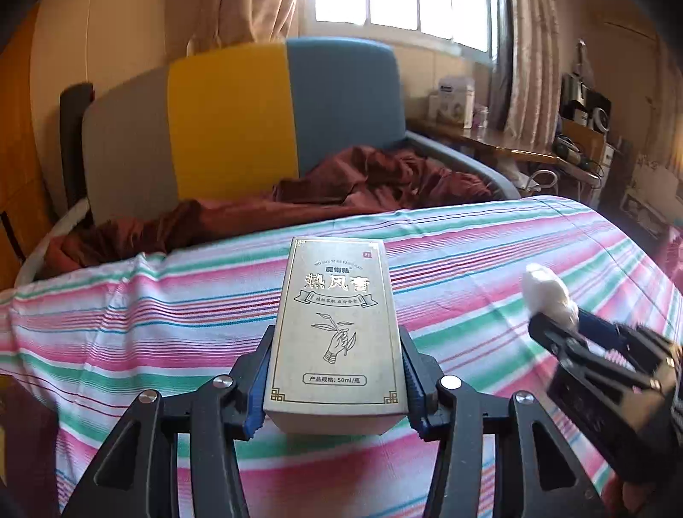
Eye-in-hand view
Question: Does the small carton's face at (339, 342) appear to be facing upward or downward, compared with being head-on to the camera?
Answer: Upward.

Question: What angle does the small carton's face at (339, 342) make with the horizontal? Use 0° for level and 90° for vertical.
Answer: 7 deg.

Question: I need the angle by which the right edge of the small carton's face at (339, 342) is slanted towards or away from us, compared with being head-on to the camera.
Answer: 4 deg away from us.

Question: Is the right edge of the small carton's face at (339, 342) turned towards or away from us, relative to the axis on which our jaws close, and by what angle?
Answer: 2 deg away from us.

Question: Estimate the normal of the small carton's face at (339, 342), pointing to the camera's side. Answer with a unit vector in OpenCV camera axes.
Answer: (0.07, -0.72, -0.69)

